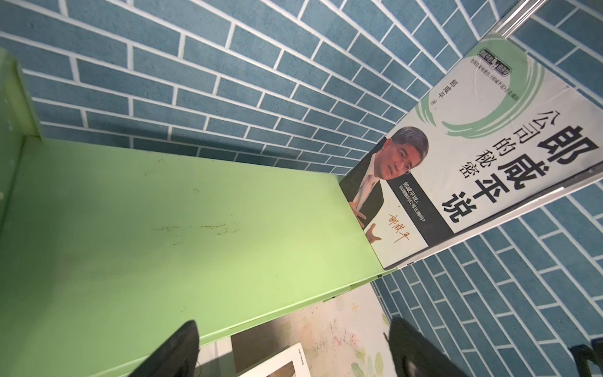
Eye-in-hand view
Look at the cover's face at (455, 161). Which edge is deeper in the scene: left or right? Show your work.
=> Normal (right, down, forward): x=-0.74, y=-0.02, z=-0.68
Result: left
